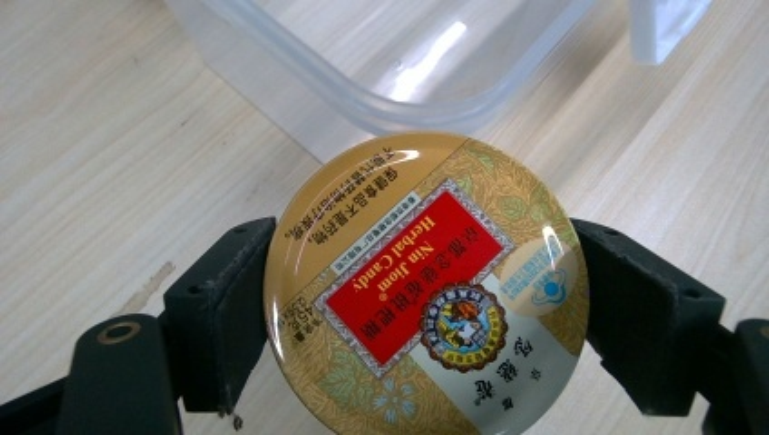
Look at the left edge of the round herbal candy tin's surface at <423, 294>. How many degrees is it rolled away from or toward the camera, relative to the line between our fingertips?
2° toward
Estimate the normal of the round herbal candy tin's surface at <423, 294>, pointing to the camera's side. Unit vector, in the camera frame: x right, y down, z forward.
x=0.03, y=-0.16, z=-0.99
